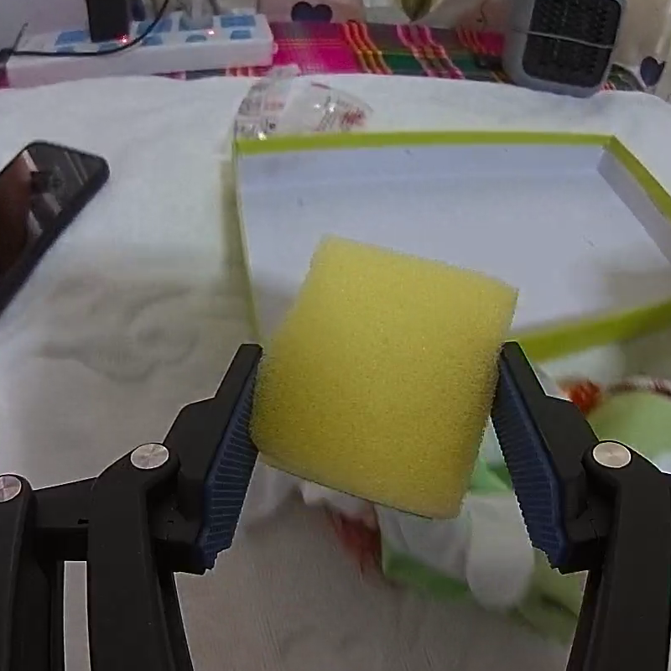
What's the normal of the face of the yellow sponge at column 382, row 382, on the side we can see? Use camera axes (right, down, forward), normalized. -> [0.03, -0.40, -0.92]
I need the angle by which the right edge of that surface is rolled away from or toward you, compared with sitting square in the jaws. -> away by 5°
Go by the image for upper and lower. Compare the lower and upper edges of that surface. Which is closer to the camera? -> lower
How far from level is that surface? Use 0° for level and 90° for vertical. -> 10°
